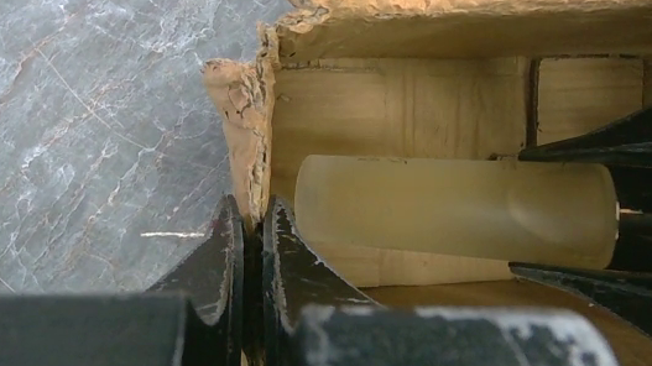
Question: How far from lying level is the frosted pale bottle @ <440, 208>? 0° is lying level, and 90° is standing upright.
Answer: 20 degrees

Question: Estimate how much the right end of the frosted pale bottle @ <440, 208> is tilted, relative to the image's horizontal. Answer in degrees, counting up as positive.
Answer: -4

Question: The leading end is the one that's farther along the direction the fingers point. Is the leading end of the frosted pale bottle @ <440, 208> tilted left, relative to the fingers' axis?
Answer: yep

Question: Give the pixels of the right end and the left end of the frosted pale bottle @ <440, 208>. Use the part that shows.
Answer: <617, 220> and <295, 197>

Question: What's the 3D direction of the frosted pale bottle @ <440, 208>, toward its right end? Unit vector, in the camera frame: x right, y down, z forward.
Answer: (0.97, 0.06, -0.23)

